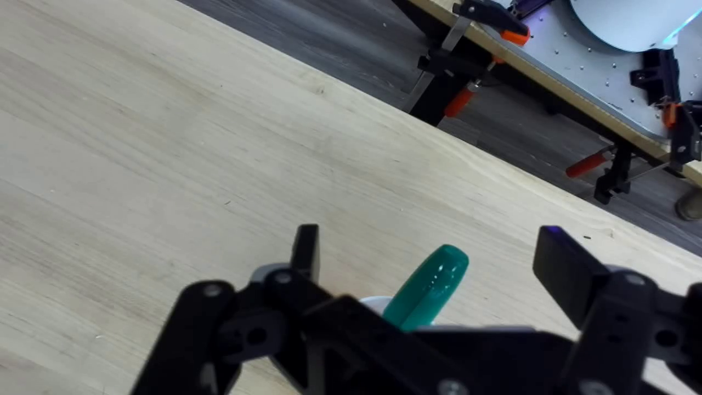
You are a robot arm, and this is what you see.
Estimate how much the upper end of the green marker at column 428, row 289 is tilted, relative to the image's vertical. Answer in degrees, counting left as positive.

-37

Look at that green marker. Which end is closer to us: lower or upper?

The upper end

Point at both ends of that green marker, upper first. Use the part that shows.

column 458, row 248 and column 398, row 330

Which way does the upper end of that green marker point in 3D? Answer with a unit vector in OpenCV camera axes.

[0.52, -0.82, -0.24]

